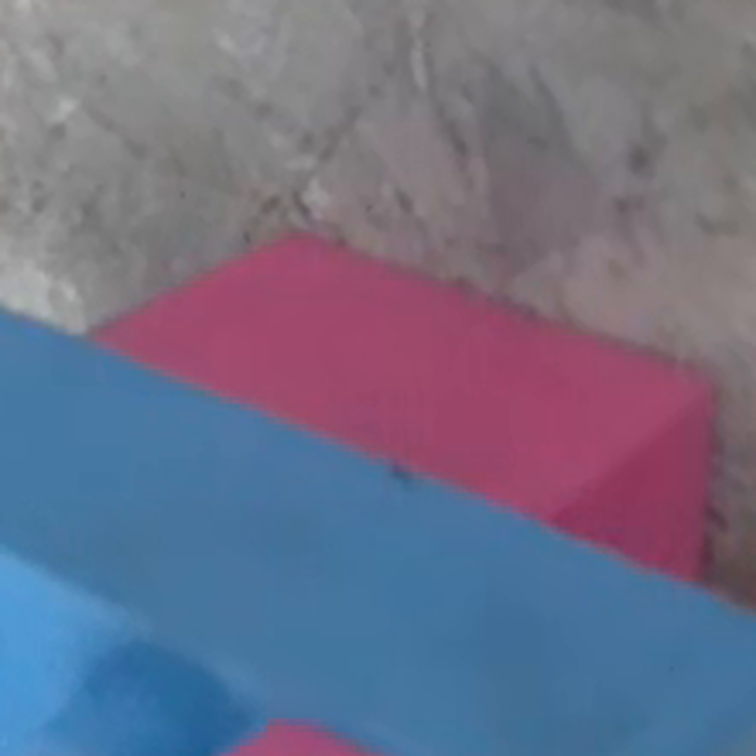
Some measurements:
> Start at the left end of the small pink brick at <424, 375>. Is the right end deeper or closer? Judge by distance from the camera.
Closer
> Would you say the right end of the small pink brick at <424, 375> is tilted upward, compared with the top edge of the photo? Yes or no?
No
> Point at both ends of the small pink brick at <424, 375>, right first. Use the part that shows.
<725, 491> and <125, 261>
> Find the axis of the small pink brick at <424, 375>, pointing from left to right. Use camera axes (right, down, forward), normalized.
x=0.82, y=0.30, z=-0.49
